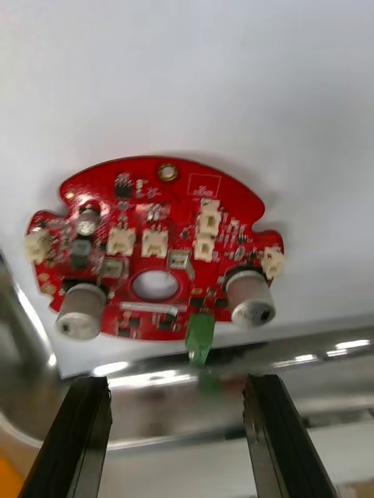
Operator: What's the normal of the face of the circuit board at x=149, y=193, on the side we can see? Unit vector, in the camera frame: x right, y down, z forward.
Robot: [0.05, 0.64, -0.77]
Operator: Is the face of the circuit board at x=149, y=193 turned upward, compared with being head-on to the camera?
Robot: no
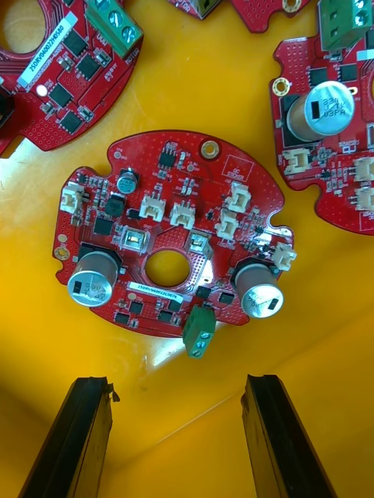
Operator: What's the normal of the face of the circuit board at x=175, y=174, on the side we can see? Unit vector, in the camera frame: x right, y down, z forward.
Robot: [0.04, 0.48, -0.88]
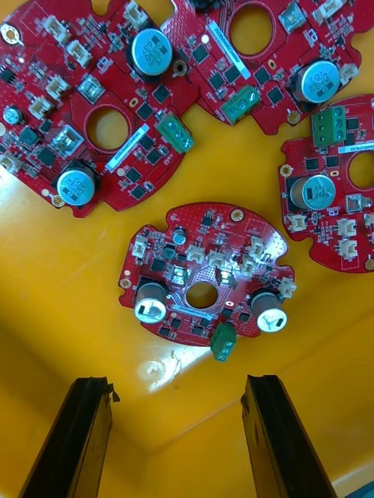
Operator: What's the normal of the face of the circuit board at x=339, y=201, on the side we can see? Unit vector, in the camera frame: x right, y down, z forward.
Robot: [0.03, 0.16, -0.99]
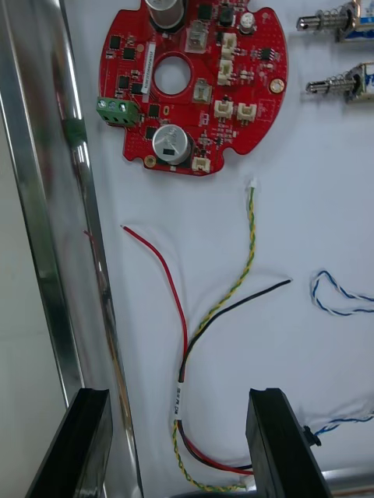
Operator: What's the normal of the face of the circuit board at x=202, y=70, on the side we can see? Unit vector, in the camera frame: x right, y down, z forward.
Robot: [-0.13, 0.14, -0.98]
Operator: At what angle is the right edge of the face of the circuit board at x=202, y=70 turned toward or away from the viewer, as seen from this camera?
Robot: 5 degrees toward the viewer
